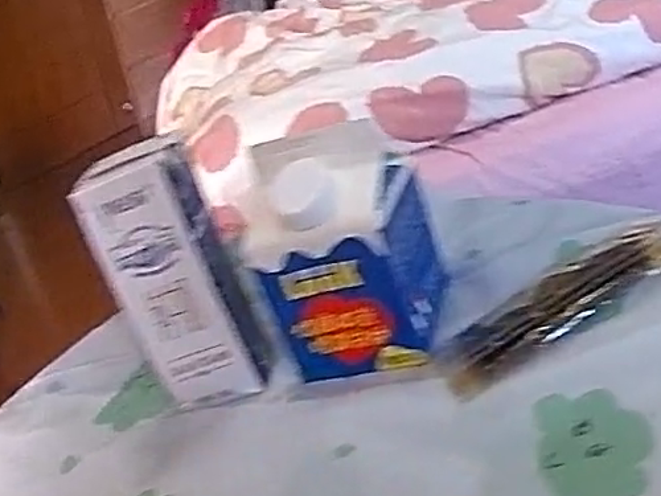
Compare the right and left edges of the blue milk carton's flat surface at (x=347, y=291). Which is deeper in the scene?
The left edge.

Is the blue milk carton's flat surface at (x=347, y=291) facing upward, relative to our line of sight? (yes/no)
No.

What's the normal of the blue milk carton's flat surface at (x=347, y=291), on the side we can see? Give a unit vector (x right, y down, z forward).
[-0.26, 0.49, -0.83]

